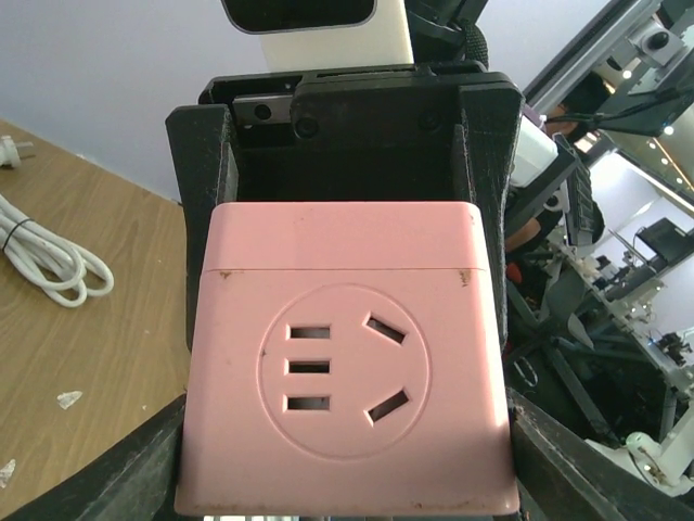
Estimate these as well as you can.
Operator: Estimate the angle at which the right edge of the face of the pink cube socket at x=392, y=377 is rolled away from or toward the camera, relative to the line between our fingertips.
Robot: 1 degree away
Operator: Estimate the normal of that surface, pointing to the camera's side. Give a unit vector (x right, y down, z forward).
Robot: x=0.00, y=-0.36, z=-0.93
